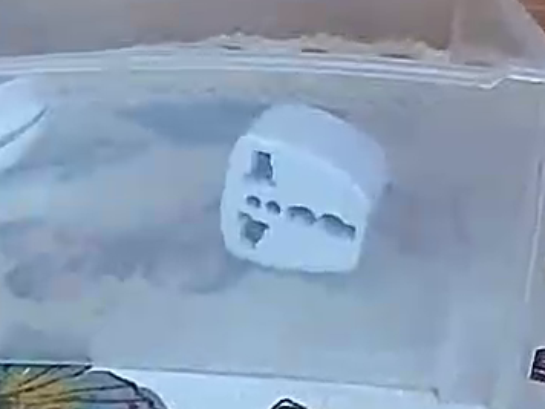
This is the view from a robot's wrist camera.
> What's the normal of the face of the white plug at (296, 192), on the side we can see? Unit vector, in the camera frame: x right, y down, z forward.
x=-0.11, y=0.46, z=-0.88
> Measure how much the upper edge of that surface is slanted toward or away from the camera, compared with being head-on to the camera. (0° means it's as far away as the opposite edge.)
Toward by 27°.
